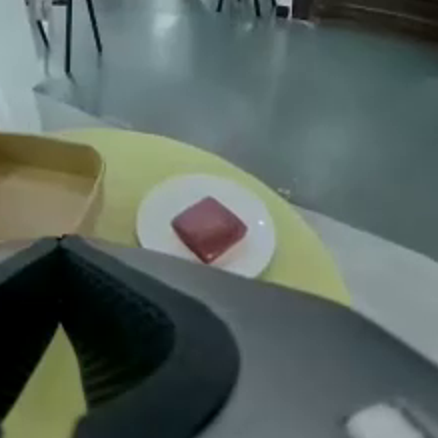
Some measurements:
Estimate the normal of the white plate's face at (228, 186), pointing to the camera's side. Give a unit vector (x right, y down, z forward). [0.18, -0.59, -0.79]
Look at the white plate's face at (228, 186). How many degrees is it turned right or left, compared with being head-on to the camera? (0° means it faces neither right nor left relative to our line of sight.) Right by 14°.
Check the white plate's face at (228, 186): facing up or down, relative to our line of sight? Up.
